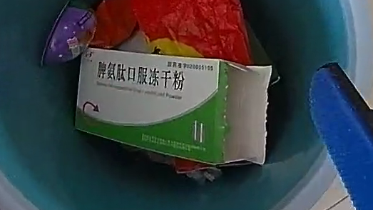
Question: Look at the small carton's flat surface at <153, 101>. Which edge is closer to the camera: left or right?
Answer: The right edge.

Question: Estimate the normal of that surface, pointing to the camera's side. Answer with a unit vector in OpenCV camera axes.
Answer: (-0.59, 0.10, -0.80)

